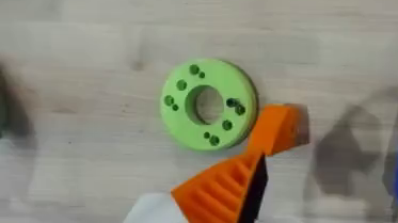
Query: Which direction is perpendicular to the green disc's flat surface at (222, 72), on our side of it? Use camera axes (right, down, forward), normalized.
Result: x=-0.42, y=-0.01, z=-0.91
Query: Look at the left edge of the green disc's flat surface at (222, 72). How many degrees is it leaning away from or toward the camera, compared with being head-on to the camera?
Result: 22° away from the camera
